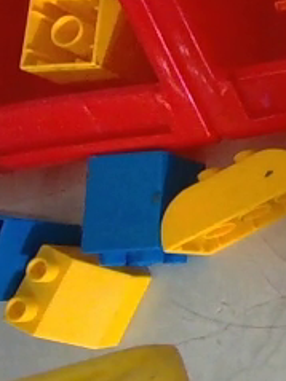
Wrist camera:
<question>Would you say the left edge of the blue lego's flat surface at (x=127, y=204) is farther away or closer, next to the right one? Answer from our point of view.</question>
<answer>Farther away.</answer>
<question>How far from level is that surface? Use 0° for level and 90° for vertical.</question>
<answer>1 deg.</answer>
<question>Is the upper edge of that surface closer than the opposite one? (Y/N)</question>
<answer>N</answer>
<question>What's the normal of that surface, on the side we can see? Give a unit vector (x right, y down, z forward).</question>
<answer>(-0.56, -0.14, -0.82)</answer>
